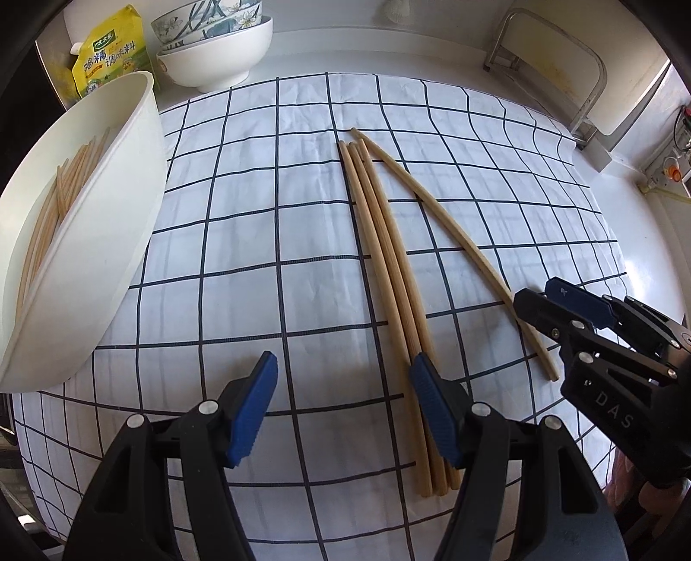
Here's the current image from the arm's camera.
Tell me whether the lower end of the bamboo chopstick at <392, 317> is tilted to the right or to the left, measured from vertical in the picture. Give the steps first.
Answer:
Ends: lower <429, 496>; upper <341, 140>
Result: to the right
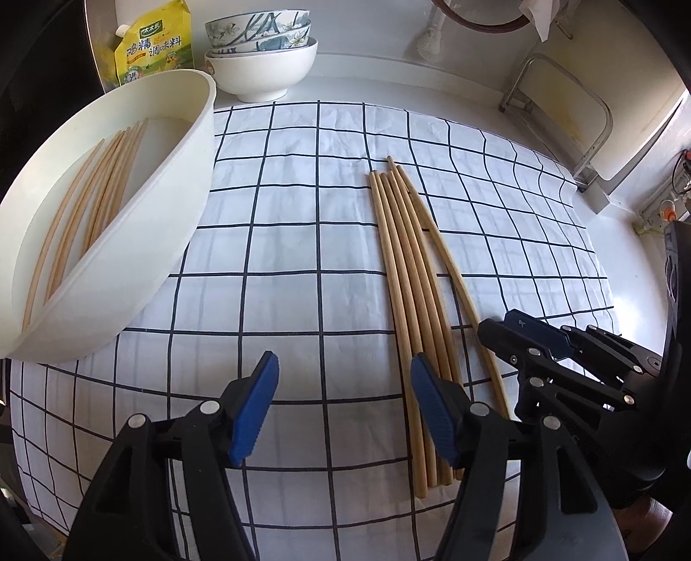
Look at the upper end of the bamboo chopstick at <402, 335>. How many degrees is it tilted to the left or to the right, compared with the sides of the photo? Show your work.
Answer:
Ends: upper <370, 172>; lower <420, 498>
Result: to the left by 9°
